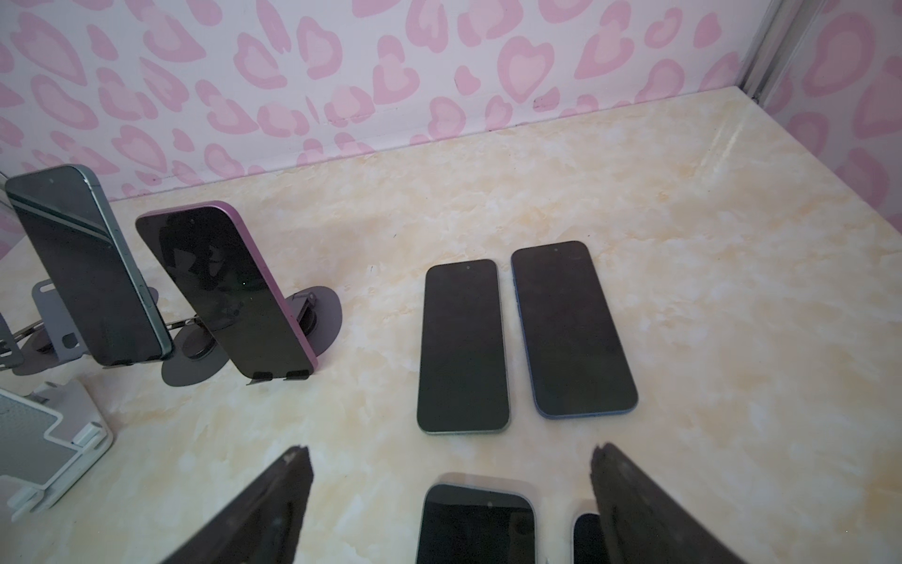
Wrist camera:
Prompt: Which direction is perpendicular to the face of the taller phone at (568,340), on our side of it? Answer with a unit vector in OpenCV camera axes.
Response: x=-0.18, y=-0.57, z=-0.80

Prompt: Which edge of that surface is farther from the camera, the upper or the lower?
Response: Upper.

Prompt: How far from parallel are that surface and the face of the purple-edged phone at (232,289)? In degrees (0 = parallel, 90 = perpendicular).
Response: 70 deg.

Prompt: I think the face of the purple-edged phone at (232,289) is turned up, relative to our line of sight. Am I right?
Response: No.

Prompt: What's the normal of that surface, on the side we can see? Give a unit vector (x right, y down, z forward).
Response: x=-0.06, y=0.57, z=-0.82

